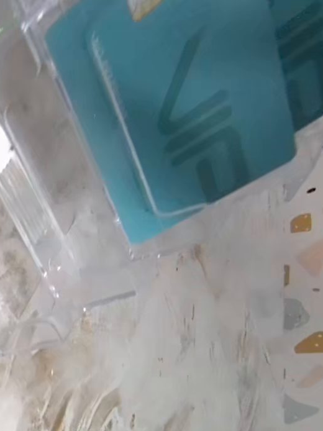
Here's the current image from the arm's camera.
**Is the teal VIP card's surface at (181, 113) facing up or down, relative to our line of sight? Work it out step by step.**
Normal (right, down, forward): x=0.32, y=0.36, z=-0.88
Result: down

